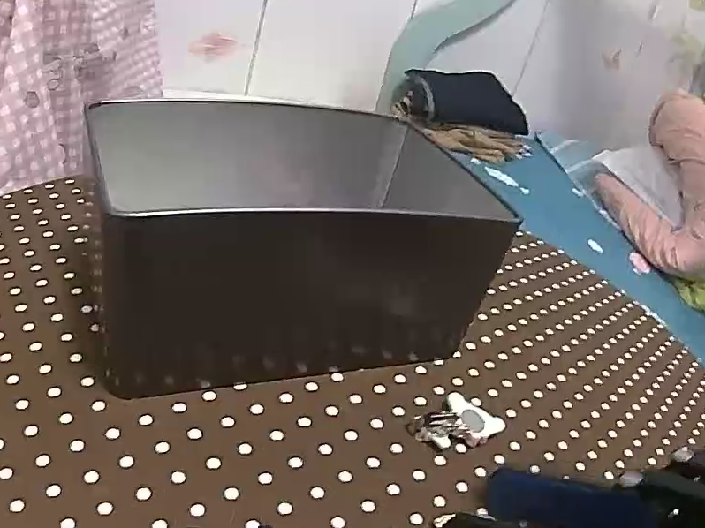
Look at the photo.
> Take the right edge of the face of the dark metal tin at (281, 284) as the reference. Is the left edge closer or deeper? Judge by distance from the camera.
Closer.
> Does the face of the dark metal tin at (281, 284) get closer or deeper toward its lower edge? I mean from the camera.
Deeper.
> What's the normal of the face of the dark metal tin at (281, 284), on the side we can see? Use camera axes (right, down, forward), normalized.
(0.42, 0.59, -0.69)
